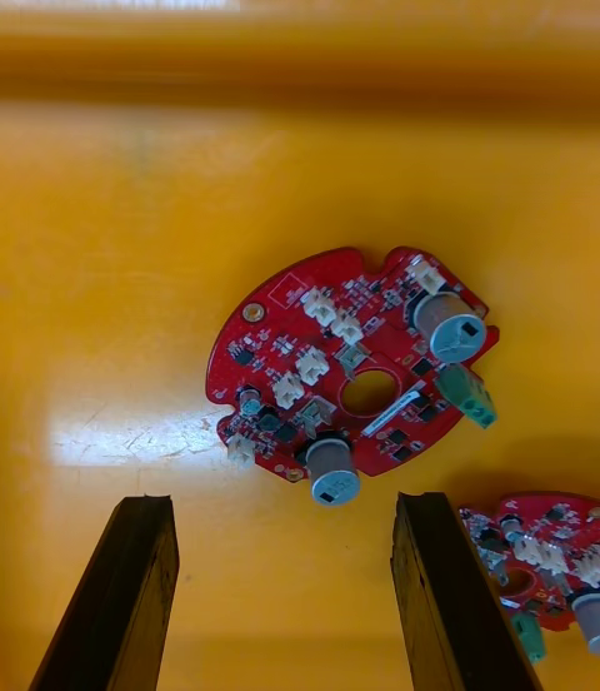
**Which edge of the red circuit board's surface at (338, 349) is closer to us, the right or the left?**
left

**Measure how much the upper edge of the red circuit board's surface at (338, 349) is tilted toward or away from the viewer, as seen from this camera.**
toward by 36°

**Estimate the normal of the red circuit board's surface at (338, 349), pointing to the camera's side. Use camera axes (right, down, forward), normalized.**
[0.14, 0.56, -0.81]

